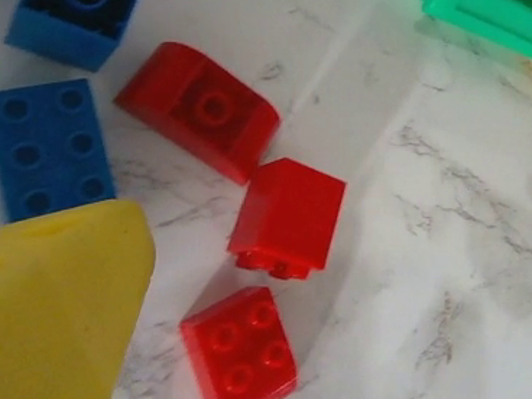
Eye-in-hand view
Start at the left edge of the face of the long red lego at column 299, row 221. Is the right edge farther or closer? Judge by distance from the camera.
farther
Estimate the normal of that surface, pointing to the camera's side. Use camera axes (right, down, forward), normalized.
(0.41, -0.09, -0.91)
